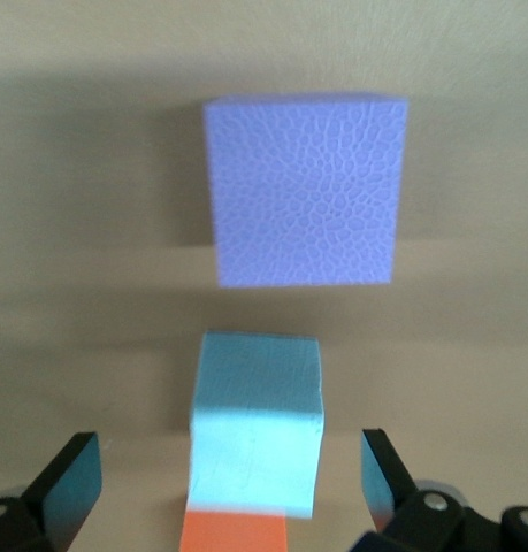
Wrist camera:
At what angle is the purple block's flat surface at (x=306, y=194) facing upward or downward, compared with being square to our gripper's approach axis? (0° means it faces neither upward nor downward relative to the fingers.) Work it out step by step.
Normal (right, down, forward): [-0.01, 0.41, -0.91]
Fingers: [-0.02, -0.11, 0.99]
Result: Down by 18 degrees
